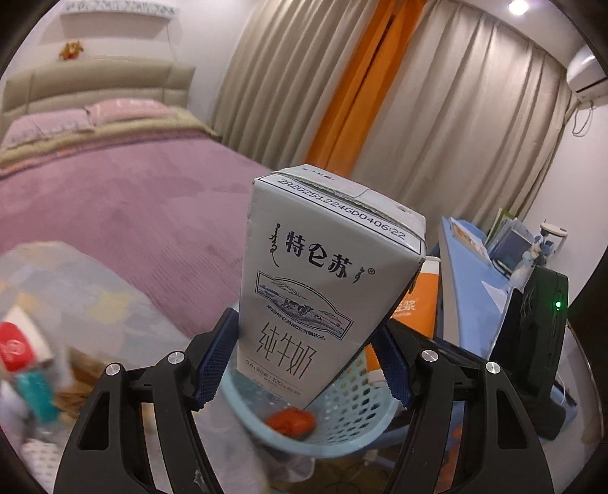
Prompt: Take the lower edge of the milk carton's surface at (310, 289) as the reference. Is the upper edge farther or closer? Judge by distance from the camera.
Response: Closer.

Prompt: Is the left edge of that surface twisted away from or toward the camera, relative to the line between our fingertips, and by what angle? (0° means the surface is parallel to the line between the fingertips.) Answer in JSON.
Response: {"direction": "away", "degrees": 24}

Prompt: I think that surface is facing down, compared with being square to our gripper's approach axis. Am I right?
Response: Yes.

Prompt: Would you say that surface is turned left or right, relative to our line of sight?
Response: Left.

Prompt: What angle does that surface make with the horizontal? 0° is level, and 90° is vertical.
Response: 89 degrees.

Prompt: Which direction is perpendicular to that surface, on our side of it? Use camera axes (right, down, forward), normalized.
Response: [-0.40, 0.38, -0.83]

